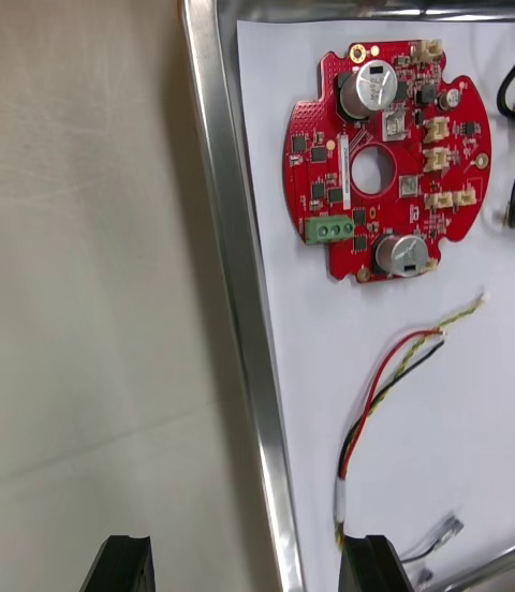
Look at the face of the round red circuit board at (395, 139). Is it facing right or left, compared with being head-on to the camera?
right

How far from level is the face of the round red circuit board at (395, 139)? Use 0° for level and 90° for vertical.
1°

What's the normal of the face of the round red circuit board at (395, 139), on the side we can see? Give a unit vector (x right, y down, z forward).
[0.36, 0.15, -0.92]

